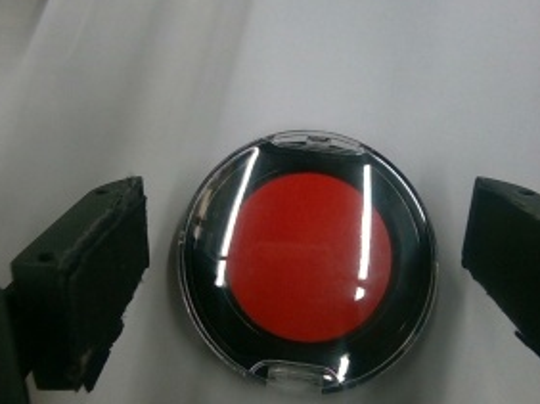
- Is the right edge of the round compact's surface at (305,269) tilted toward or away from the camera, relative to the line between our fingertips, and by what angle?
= 0°.
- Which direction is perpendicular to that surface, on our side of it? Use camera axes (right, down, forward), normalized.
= [-0.01, -0.16, -0.99]
